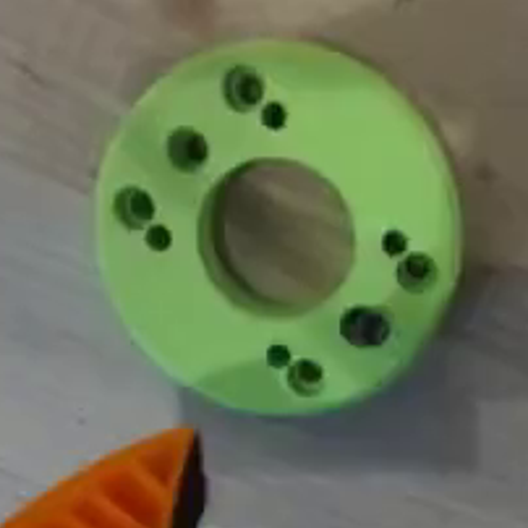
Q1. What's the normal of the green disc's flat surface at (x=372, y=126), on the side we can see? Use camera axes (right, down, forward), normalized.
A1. x=-0.14, y=0.16, z=-0.98

